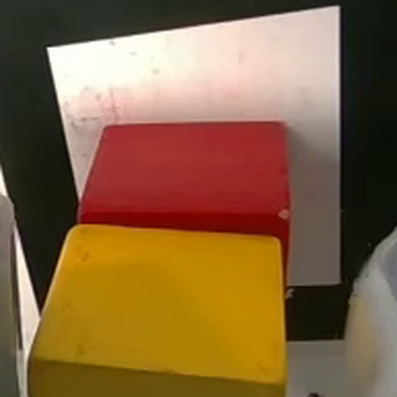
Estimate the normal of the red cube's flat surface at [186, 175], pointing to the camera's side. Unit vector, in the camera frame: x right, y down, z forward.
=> x=-0.02, y=-0.86, z=-0.51
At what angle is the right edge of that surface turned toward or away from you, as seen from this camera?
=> Toward me by 3°.
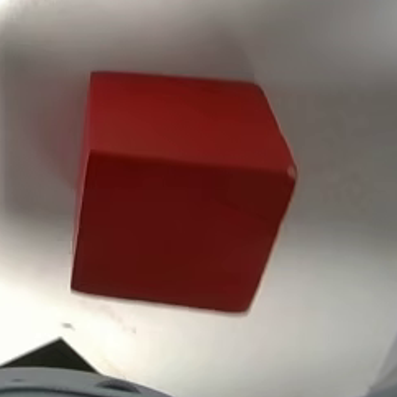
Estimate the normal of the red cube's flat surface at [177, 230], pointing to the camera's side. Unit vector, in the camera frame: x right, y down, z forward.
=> x=0.10, y=0.58, z=-0.81
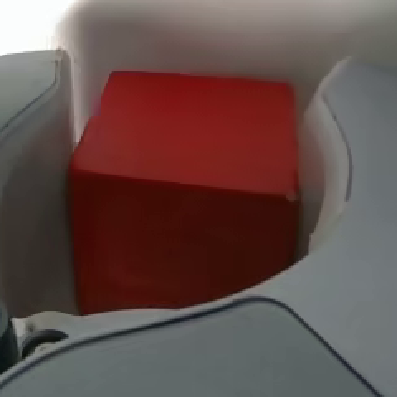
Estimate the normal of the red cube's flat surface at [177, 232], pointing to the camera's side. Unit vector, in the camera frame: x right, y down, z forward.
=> x=-0.12, y=0.54, z=-0.83
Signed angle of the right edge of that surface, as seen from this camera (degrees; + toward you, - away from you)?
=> 11
